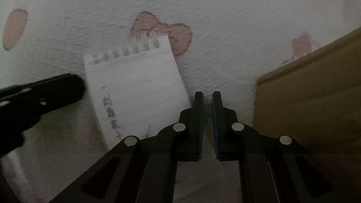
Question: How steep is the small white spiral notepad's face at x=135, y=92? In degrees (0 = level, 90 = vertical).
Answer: 1 deg

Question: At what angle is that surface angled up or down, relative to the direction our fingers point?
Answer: 34 deg up

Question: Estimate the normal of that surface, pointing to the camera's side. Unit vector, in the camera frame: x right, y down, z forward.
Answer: (0.15, -0.01, -0.99)

